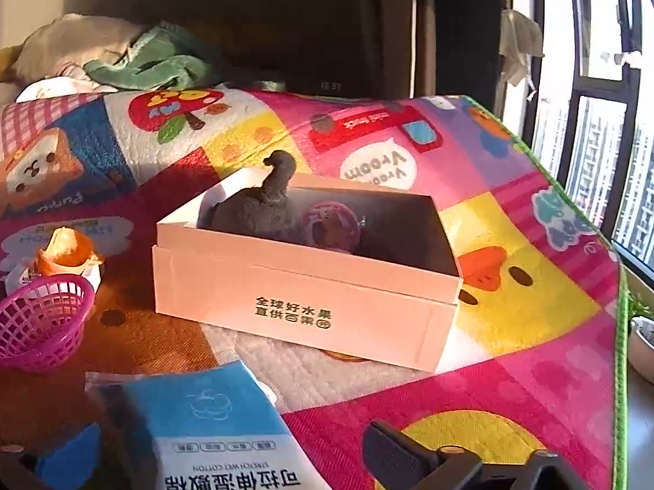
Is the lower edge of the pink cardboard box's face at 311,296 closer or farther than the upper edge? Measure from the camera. farther
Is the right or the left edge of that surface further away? left
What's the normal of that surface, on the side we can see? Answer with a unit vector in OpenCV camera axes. (-0.13, 0.31, -0.94)
